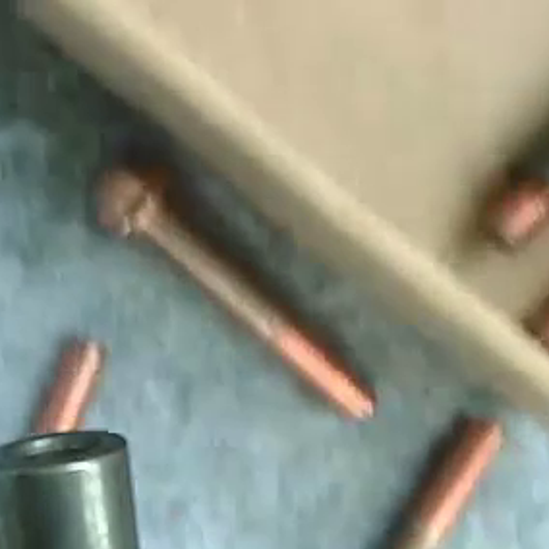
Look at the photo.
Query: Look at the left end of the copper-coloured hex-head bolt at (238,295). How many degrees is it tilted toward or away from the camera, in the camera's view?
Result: toward by 16 deg
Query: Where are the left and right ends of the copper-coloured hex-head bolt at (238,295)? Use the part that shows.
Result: (104,174) and (370,414)
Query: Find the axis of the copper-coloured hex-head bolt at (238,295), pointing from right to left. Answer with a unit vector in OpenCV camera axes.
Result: x=-0.71, y=-0.65, z=-0.27
